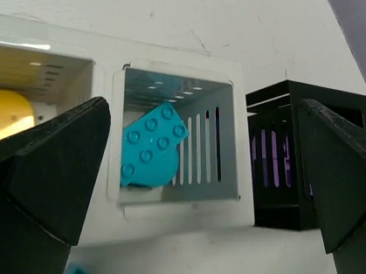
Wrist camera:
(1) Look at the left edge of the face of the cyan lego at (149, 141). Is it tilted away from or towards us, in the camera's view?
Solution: towards us
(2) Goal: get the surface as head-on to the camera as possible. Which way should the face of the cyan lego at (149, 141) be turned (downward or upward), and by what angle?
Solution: turn it 12° downward
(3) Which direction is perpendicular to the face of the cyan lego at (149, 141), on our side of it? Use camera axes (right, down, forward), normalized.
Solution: [0.39, -0.22, -0.90]
